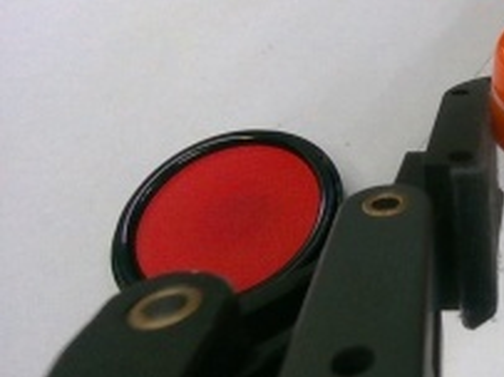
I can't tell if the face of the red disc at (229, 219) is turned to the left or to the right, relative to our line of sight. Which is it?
to the left
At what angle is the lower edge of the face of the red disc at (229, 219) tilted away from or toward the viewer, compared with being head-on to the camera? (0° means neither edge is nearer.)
34° toward the viewer
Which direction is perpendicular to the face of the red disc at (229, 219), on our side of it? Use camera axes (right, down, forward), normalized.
[-0.37, -0.56, -0.75]
